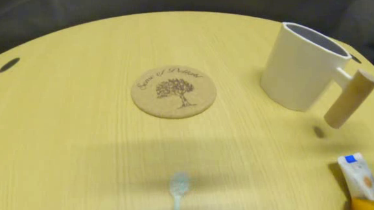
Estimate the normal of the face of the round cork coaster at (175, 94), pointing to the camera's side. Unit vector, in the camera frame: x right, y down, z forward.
[0.06, -0.65, -0.76]
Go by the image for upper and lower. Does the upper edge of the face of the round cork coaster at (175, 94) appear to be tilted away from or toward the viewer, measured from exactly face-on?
Away
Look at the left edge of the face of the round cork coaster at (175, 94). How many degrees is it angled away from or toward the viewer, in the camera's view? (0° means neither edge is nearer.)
Toward by 1 degree
